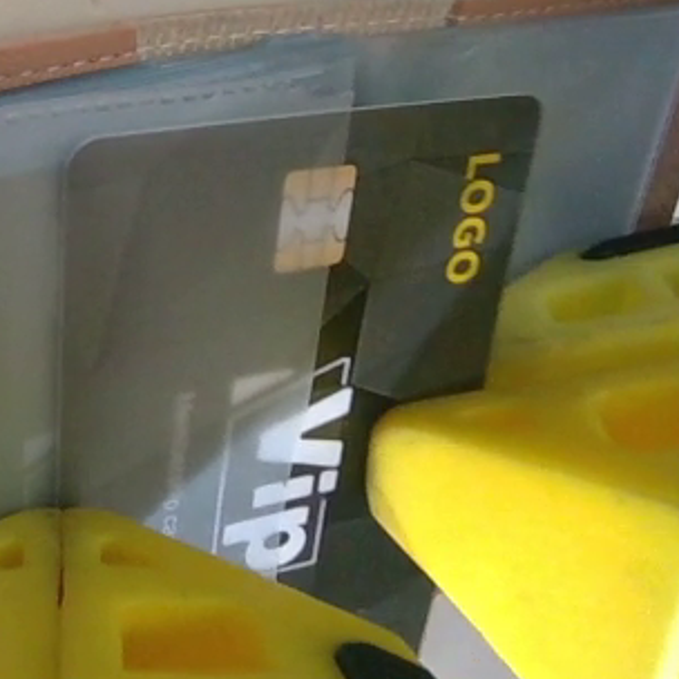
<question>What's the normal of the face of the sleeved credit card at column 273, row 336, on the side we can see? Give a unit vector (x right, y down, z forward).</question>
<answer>x=0.59, y=0.46, z=-0.66</answer>
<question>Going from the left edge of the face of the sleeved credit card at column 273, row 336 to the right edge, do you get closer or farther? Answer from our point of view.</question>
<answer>Farther.</answer>
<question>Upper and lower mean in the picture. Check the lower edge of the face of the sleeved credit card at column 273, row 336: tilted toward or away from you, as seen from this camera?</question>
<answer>Away from me.</answer>
